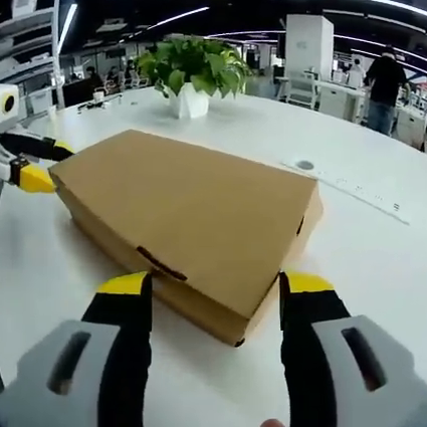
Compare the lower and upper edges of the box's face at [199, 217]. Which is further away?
upper
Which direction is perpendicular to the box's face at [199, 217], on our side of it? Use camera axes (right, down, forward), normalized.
(-0.05, -0.74, -0.67)
